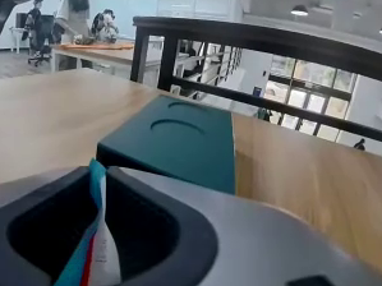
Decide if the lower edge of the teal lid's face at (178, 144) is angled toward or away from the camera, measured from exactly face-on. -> Toward the camera.
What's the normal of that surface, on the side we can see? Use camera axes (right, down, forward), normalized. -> [0.26, -0.83, -0.49]
